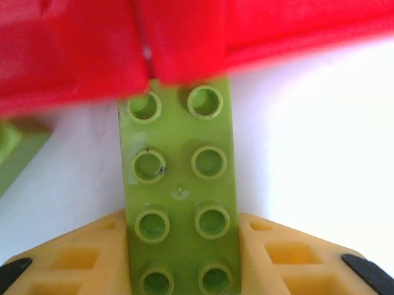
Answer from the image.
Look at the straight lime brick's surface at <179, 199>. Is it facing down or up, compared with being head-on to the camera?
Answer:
down
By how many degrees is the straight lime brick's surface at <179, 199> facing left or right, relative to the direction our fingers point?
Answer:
1° right
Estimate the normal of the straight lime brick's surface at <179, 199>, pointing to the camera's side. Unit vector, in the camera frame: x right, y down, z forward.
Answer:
[0.06, 0.12, -0.99]
